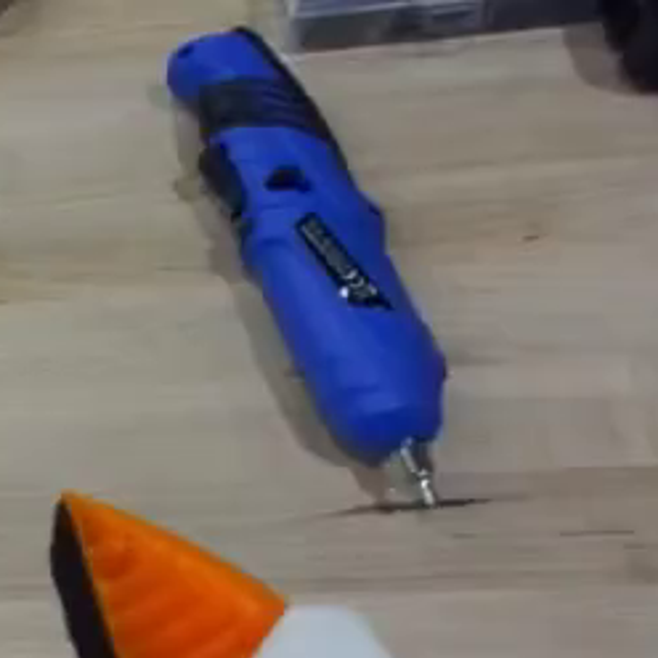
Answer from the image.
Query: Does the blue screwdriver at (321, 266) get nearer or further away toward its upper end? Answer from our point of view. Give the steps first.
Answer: Ends: upper (212, 27); lower (430, 507)
Axis, lower to upper (right, down, forward): [-0.36, -0.85, 0.37]
Result: Further away.
